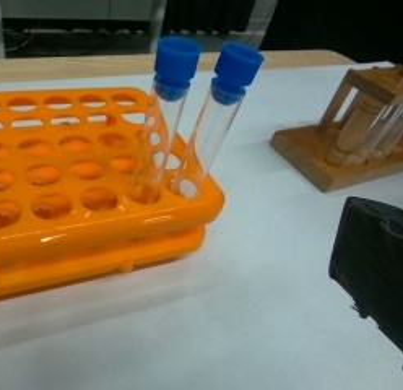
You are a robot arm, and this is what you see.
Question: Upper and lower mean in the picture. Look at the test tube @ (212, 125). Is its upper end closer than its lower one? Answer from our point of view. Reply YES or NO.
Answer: YES

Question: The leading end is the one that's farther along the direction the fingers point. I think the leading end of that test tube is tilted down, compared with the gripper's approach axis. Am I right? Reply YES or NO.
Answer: YES

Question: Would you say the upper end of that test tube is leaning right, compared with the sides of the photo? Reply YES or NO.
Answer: YES

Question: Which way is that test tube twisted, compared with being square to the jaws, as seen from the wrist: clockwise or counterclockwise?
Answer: clockwise

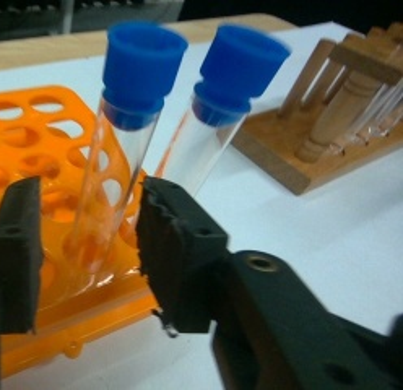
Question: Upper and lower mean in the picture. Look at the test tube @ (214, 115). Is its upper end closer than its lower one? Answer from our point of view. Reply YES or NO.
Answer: YES

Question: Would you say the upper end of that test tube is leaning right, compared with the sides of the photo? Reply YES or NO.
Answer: YES

